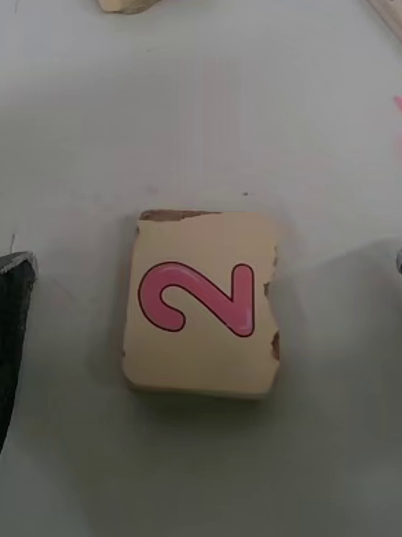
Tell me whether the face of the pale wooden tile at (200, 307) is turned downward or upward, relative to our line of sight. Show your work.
Normal (right, down, forward): [0.08, -0.43, -0.90]
Result: up

